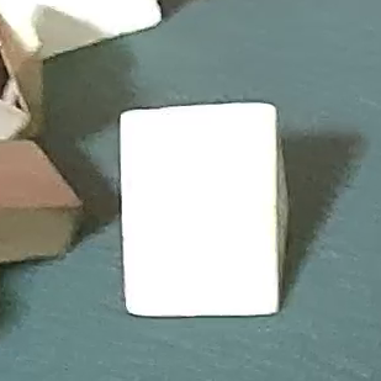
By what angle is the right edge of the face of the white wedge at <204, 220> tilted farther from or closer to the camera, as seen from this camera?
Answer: 13° closer
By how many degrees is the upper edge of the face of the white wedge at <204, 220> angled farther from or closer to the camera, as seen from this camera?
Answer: 4° closer
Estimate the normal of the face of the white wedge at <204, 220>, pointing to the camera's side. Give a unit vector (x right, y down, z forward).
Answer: x=-0.24, y=0.04, z=-0.97
